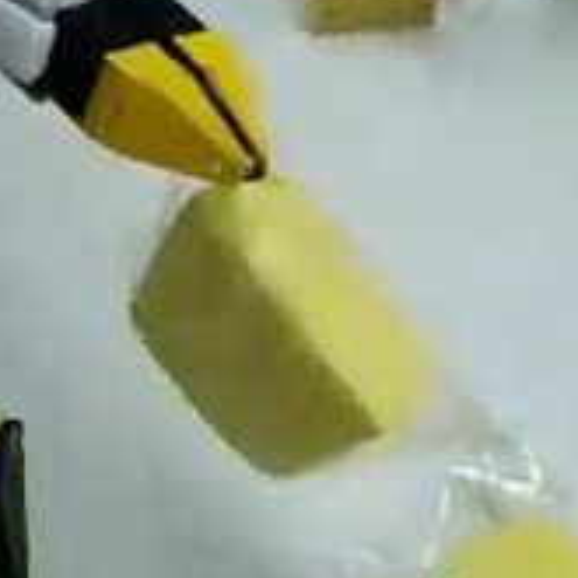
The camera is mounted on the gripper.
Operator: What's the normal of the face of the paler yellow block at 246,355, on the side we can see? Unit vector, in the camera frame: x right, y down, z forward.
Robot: x=-0.60, y=0.33, z=-0.73
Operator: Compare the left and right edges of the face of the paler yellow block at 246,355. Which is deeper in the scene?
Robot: left
